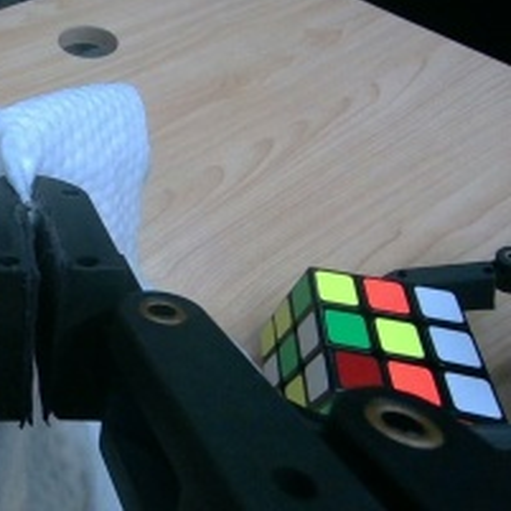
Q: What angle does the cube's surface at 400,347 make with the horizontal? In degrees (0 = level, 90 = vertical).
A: 3 deg
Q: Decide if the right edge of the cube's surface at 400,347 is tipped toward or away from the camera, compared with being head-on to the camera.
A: away from the camera
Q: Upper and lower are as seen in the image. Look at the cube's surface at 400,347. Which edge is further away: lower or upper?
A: the upper edge
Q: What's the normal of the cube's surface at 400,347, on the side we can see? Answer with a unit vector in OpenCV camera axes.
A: [0.37, -0.59, -0.72]
